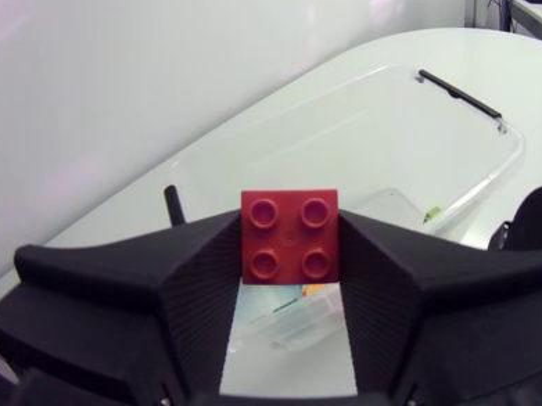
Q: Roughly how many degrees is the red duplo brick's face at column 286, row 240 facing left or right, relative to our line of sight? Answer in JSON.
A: {"direction": "none", "degrees": 0}
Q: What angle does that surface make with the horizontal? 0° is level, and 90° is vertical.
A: 39°.
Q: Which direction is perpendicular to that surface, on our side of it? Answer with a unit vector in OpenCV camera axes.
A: x=-0.04, y=-0.01, z=-1.00
